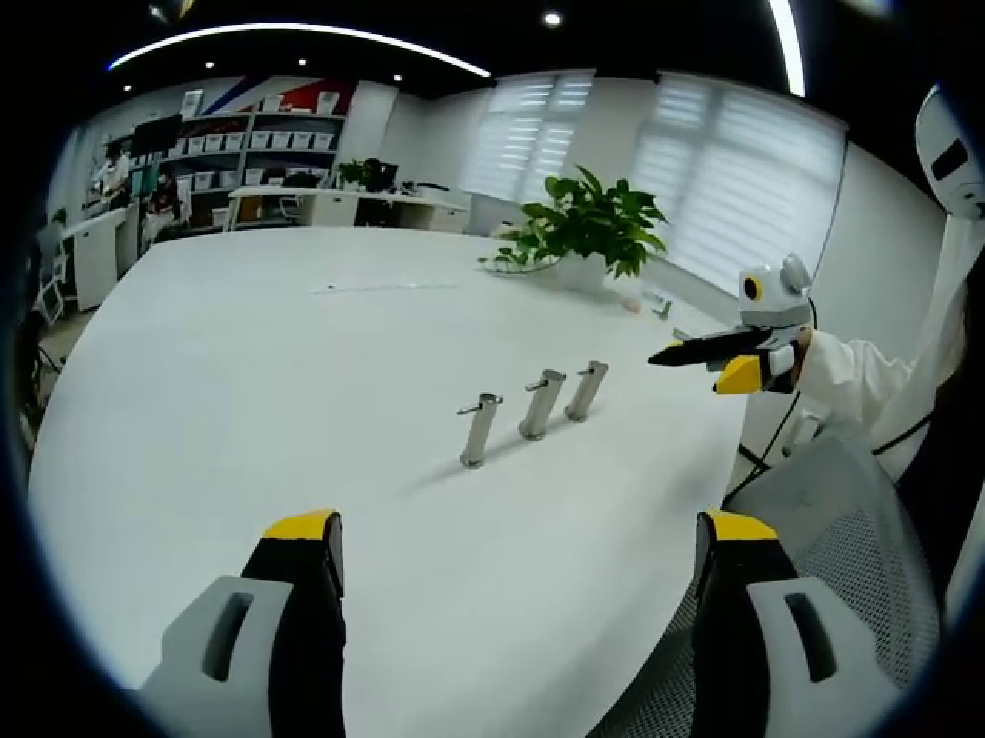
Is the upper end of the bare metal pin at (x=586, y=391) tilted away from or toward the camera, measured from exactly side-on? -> Toward the camera.
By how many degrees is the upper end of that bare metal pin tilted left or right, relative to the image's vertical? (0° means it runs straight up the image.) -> Right by 24°.
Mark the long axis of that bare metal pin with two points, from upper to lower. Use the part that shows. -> (x=599, y=361) and (x=573, y=420)
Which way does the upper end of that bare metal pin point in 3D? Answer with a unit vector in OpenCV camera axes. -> (0.27, -0.88, -0.40)
